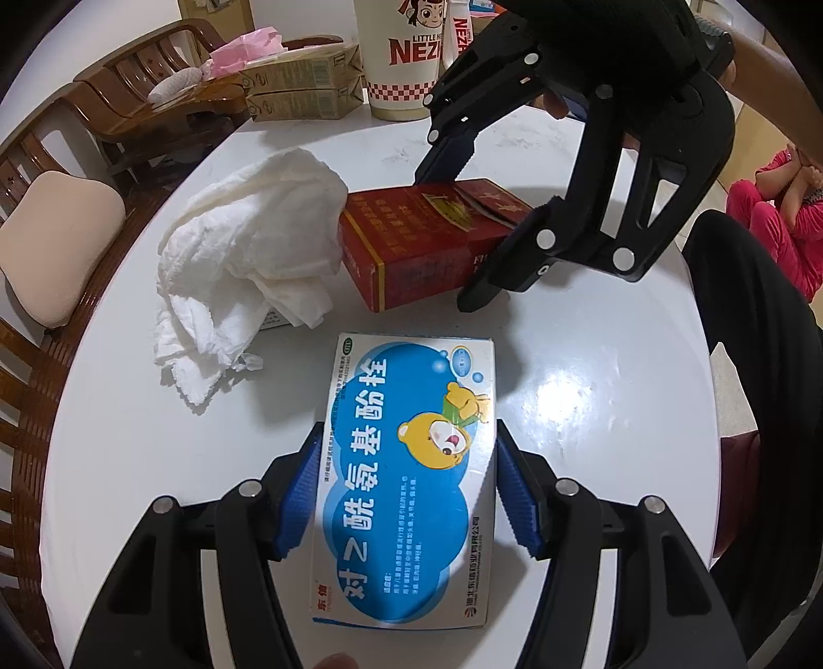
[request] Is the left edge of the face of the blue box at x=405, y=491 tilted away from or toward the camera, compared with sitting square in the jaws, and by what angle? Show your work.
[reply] Normal (right, down, forward): x=0.03, y=-0.48, z=-0.88
Line between the fingertips: x=1.00, y=0.01, z=0.02
Result: 1 deg toward
